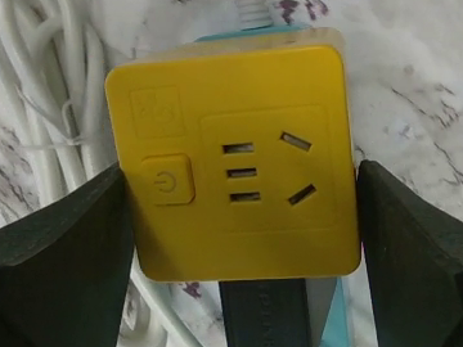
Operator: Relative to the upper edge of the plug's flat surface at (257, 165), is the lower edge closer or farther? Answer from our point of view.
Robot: farther
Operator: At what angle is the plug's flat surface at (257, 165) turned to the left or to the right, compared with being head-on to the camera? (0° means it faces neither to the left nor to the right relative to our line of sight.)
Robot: 10 degrees left
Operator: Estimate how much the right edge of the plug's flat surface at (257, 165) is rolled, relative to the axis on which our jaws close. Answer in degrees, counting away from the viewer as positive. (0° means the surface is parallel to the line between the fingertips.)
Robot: -8
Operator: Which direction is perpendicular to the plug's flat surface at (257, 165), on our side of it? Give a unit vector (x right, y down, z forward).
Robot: x=-0.22, y=0.31, z=-0.92
